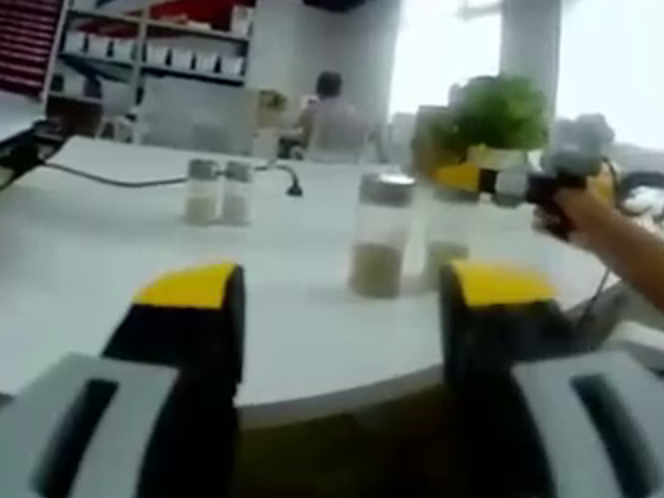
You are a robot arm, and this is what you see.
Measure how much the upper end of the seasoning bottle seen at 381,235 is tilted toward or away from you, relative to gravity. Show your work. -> Ends: upper 389,173; lower 372,297
Axis, lower to upper (right, down, forward): [0.11, -0.94, -0.33]
Up: [0.11, -0.94, -0.32]
Result: 0 degrees
